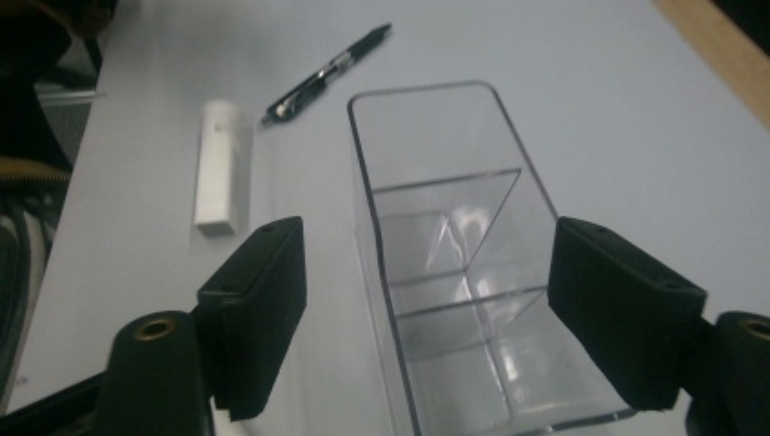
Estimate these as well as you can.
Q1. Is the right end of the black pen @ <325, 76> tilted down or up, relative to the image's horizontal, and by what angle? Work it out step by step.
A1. Ends: right <390, 25>; left <263, 125>
Result: Up by 38 degrees.

